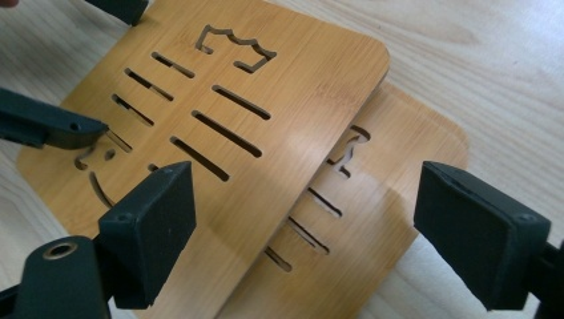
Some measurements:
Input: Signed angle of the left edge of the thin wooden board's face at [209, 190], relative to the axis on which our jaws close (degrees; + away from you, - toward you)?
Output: 13
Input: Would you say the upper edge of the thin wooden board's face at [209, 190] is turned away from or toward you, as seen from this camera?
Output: Away
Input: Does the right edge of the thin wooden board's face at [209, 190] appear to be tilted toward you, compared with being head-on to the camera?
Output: Yes
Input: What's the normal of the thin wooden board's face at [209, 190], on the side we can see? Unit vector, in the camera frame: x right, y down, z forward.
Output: (-0.22, -0.33, -0.92)
